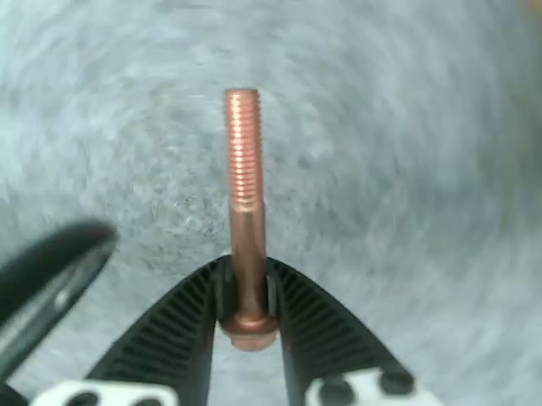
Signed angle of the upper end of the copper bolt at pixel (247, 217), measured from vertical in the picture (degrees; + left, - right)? 2
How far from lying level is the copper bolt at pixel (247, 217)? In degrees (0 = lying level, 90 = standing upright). 1 deg
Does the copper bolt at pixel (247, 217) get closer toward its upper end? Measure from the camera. Yep
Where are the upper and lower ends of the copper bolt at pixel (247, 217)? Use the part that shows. (242, 89) and (253, 349)
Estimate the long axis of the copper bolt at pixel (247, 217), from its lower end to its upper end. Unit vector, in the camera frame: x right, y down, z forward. [-0.01, -0.91, -0.42]
